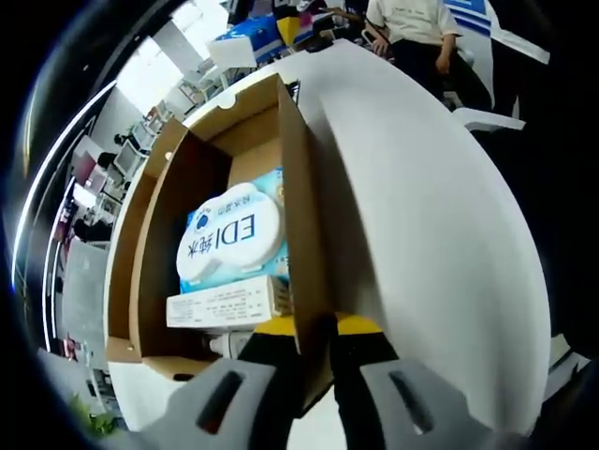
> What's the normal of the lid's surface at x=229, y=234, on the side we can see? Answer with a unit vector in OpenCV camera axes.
[-0.39, -0.42, -0.82]
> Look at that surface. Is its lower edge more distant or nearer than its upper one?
nearer
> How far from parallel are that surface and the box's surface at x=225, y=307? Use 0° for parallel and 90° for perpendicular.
0°
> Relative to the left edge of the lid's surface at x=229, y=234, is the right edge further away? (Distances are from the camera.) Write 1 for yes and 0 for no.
0
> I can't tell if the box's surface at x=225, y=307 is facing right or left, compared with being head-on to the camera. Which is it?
left
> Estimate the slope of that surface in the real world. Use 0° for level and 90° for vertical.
1°
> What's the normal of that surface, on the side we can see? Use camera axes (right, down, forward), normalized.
[-0.39, -0.42, -0.82]
